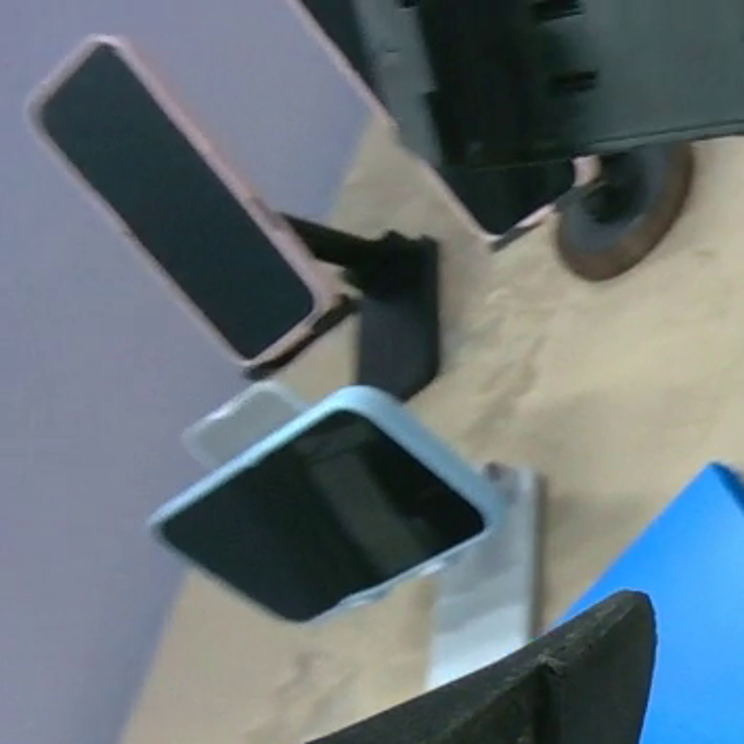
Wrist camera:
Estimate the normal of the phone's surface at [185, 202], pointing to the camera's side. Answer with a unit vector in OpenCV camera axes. [-0.53, 0.28, -0.80]
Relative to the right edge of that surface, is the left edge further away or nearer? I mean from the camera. further away
